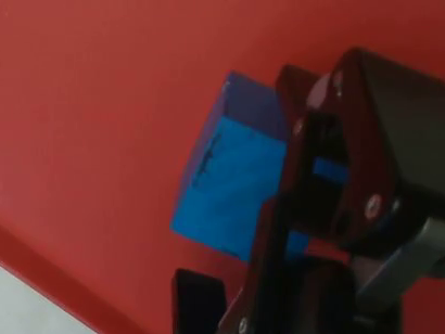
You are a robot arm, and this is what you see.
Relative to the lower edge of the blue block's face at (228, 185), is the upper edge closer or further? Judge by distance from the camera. closer
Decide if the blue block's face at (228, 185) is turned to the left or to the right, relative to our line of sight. left
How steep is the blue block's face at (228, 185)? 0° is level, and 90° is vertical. 4°
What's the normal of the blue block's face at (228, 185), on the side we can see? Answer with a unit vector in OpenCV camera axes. (-0.14, 0.40, -0.91)
